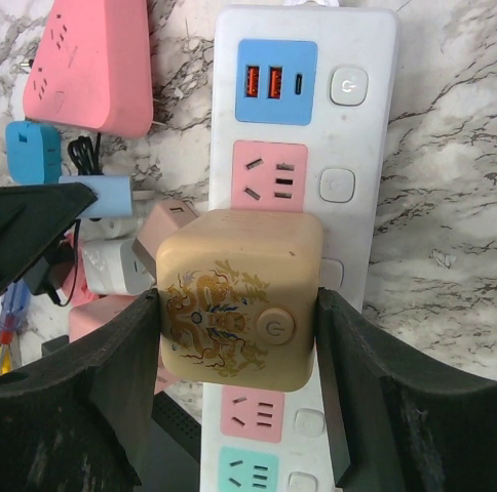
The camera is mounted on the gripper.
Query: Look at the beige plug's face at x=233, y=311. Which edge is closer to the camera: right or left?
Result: Right.
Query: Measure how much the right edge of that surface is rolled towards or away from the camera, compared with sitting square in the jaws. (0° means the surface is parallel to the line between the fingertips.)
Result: Towards by 9 degrees.
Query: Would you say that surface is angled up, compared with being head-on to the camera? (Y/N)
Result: N
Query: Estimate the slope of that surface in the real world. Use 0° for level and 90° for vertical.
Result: 25 degrees.
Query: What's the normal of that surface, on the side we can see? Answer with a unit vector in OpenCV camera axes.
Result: [-0.19, 0.26, -0.95]
